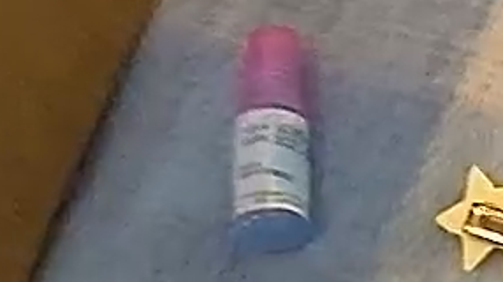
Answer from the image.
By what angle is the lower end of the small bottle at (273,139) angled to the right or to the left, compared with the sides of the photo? 1 deg left
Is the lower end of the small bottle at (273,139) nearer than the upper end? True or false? true
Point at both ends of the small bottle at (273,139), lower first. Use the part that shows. (273,252) and (277,25)
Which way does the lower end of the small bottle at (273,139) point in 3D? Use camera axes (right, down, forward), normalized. (-0.02, 0.86, -0.51)
